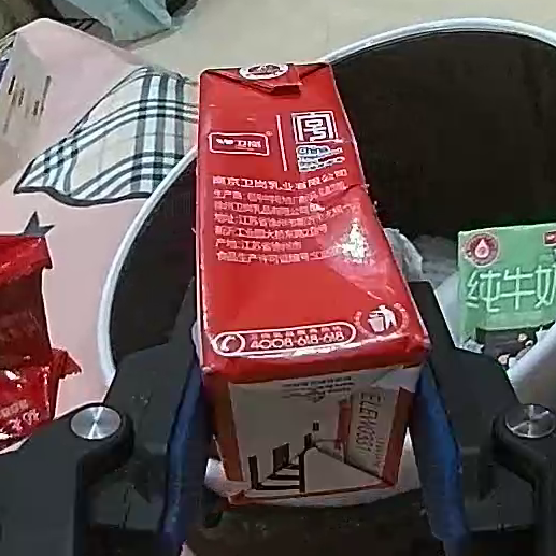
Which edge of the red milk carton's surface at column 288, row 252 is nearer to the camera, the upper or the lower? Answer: lower
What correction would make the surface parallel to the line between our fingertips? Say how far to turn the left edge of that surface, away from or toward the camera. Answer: turn it 1 degree toward the camera
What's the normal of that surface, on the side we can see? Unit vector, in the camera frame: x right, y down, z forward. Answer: (-0.05, -0.69, -0.73)
